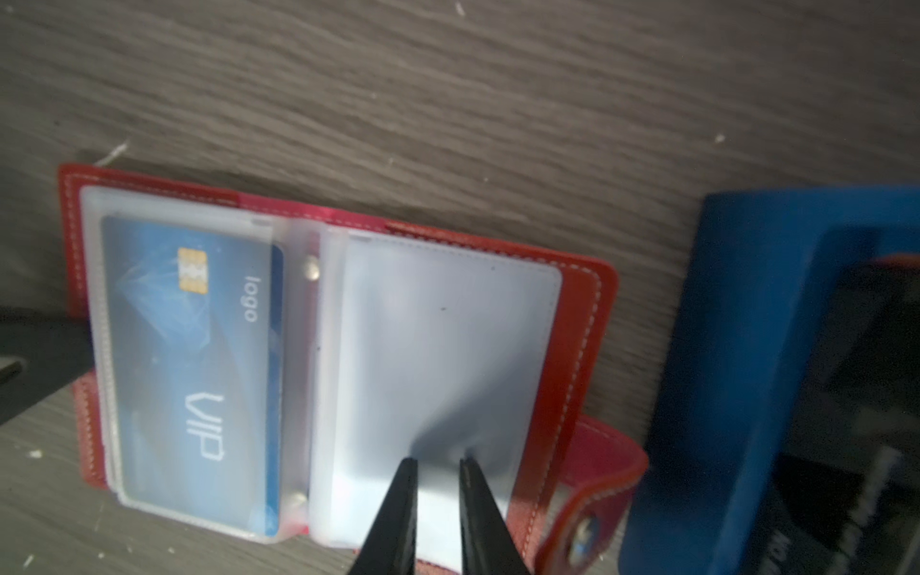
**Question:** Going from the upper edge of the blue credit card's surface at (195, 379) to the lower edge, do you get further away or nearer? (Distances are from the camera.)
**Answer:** further away

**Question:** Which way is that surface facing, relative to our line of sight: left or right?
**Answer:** left

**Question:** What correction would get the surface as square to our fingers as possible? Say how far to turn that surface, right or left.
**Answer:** turn it right by 9 deg

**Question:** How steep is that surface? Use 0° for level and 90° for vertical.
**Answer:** 2 deg

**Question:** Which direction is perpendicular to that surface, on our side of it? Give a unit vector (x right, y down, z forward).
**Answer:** [-0.09, 0.18, -0.98]

